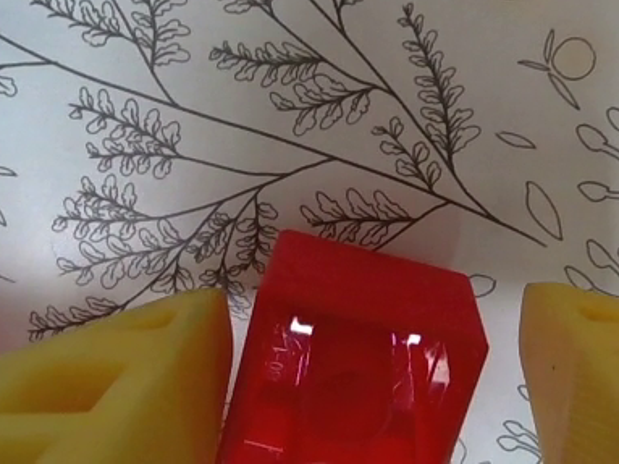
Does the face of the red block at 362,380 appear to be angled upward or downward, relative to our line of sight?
down

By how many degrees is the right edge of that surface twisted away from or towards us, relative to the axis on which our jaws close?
towards by 1 degree

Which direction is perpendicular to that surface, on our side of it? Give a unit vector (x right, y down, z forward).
[-0.11, 0.27, -0.96]

